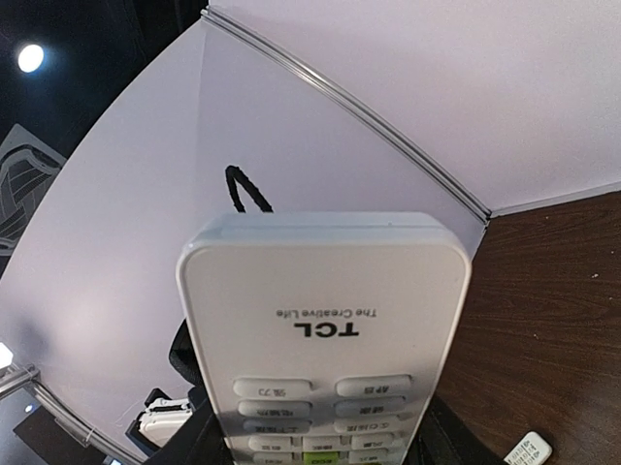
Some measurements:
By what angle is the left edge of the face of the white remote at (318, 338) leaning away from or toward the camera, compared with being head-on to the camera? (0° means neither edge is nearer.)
3 degrees toward.
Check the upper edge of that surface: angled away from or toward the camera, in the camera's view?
Toward.
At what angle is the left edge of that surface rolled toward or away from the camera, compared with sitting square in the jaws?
2 degrees toward.
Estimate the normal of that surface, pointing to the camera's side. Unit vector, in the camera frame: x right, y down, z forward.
x=0.01, y=0.36, z=-0.93
